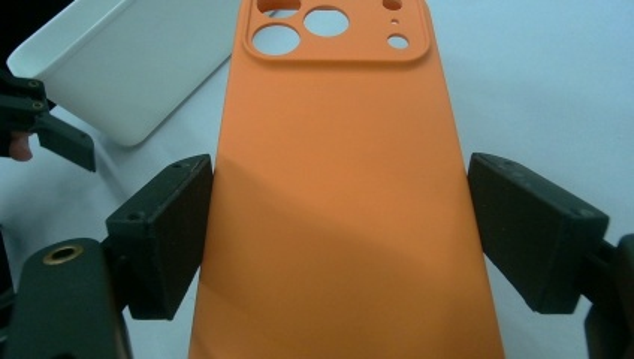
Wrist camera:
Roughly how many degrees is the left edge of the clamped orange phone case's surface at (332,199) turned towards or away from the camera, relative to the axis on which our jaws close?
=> Away by 1°.
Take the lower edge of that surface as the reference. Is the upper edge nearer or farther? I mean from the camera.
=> Farther.
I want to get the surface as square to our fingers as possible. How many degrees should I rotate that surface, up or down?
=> Turn it down by 39°.
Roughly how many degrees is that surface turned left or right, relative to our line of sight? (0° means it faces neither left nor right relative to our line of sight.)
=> Right by 2°.
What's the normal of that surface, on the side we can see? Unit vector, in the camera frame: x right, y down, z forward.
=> (-0.01, -0.36, -0.93)
